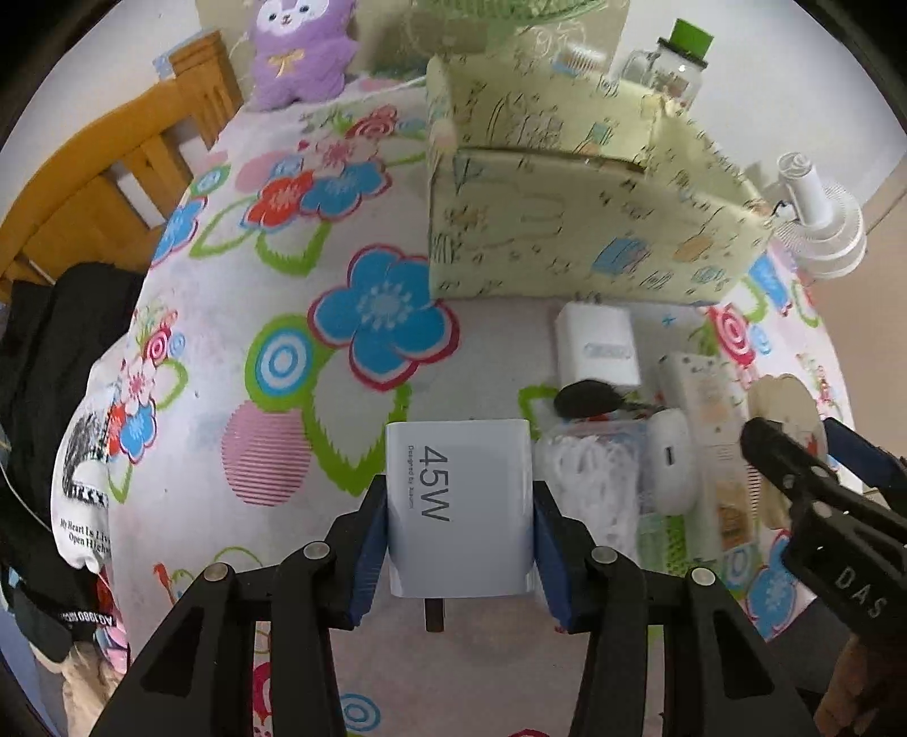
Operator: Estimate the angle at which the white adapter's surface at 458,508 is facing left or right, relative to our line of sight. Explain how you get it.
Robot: Normal (right, down, forward): x=-0.03, y=-0.34, z=-0.94
Result: Left by 1°
